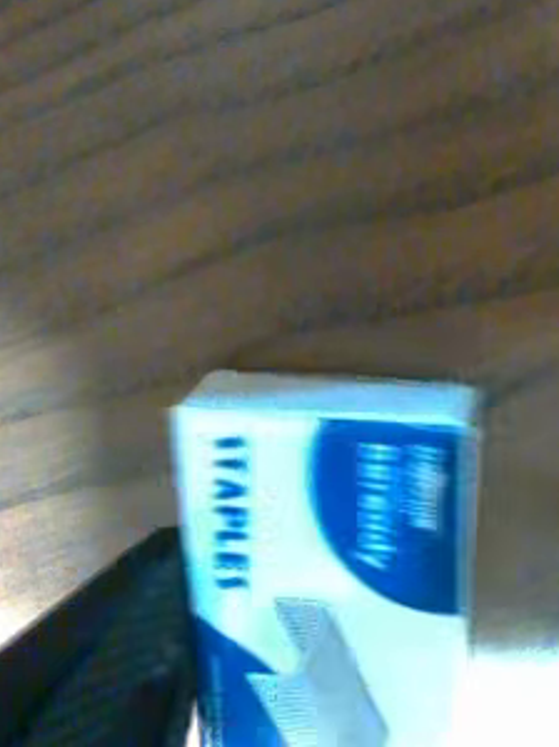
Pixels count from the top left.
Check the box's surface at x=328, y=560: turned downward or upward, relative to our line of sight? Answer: downward
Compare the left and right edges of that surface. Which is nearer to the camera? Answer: the right edge
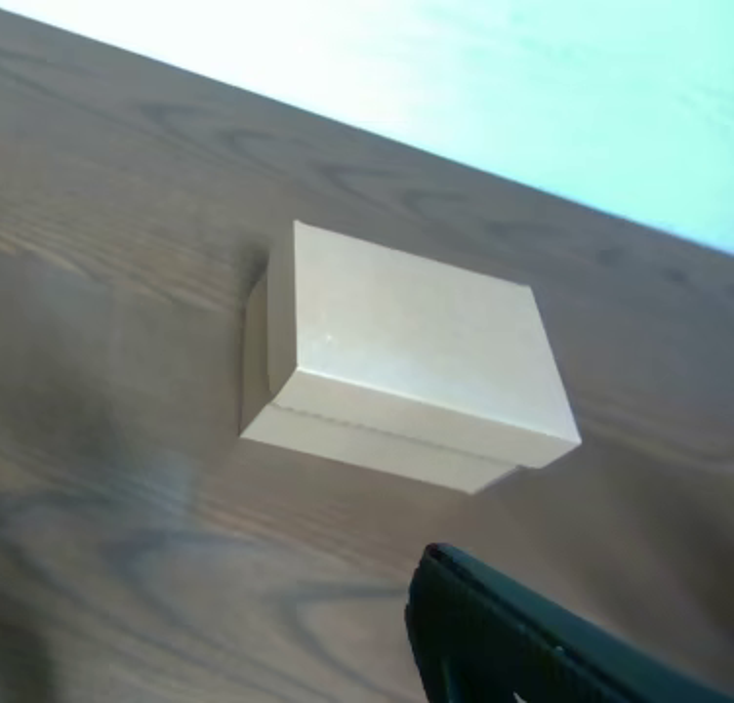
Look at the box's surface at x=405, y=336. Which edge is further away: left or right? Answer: the right edge
